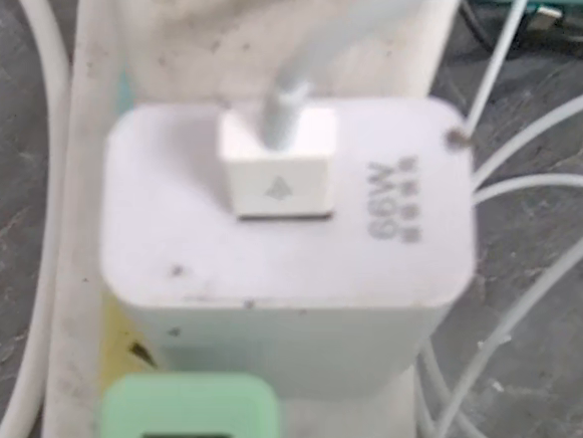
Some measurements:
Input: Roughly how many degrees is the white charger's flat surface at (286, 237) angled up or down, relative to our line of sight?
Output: 25 deg up
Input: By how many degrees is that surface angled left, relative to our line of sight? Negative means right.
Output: 0
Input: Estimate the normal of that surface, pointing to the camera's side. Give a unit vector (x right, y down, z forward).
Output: [0.01, -0.45, -0.89]
